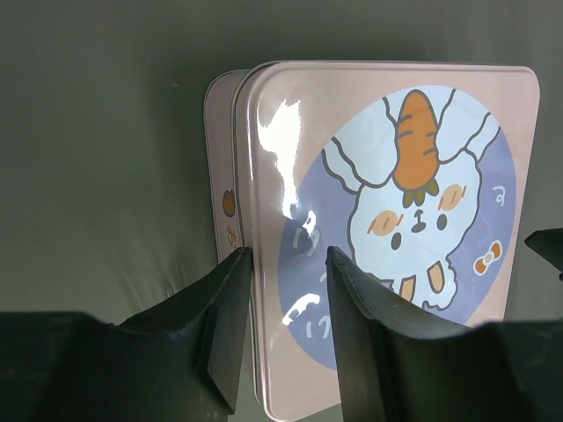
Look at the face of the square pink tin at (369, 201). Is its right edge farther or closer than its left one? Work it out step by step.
Normal (right, down, forward): (0.41, 0.27, -0.87)
Result: farther
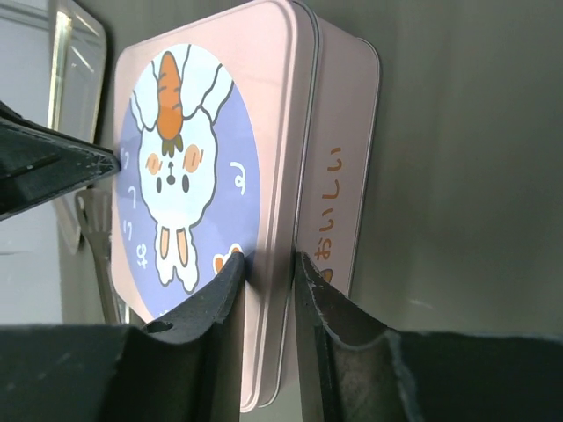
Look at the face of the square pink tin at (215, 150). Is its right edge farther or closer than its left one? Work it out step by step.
Normal (right, down, forward): (-0.71, 0.04, -0.70)
Result: closer
